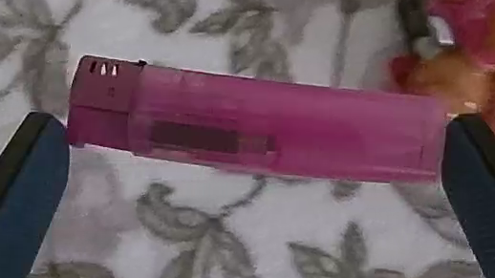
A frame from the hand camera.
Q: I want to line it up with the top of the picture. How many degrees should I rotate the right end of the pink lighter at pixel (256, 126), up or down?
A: turn it 7° up
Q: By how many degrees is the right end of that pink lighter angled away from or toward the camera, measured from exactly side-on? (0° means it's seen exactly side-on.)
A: 4° away
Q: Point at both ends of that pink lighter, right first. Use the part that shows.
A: (444, 145) and (69, 96)
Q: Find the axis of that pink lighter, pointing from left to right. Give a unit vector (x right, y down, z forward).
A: [0.99, 0.13, 0.05]
